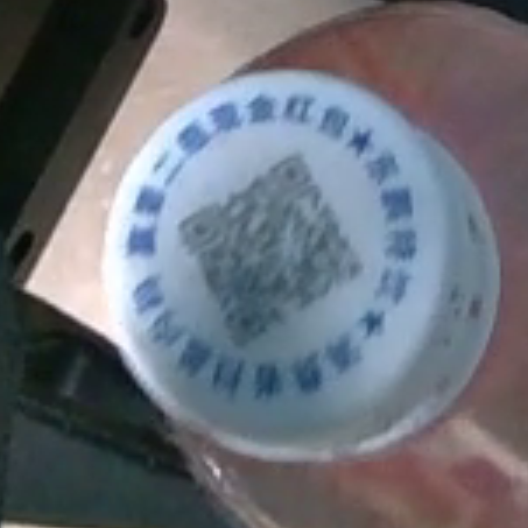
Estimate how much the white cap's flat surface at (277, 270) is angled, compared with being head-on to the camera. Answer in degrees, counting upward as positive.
2
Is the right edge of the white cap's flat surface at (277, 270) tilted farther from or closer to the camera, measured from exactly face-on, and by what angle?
15 deg closer
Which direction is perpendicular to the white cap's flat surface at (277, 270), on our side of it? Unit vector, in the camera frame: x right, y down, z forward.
(-0.27, -0.04, -0.96)
